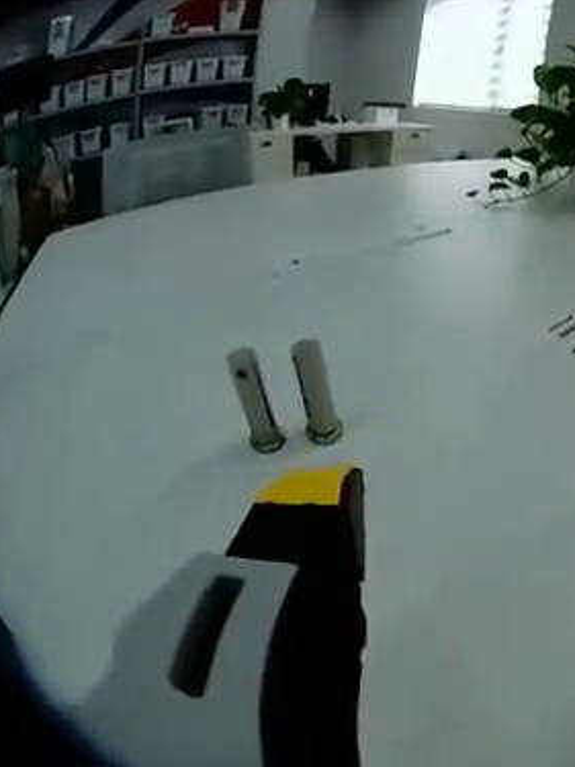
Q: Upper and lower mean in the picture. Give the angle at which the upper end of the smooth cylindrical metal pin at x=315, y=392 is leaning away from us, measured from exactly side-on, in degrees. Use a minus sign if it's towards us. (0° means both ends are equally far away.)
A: -35
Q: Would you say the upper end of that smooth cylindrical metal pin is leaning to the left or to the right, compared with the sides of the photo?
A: left
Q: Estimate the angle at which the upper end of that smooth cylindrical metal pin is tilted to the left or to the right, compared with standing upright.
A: 0 degrees
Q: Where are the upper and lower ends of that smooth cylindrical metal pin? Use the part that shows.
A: x=305, y=339 and x=328, y=444
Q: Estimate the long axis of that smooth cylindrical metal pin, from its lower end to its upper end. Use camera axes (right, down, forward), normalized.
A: [-0.19, -0.82, -0.54]
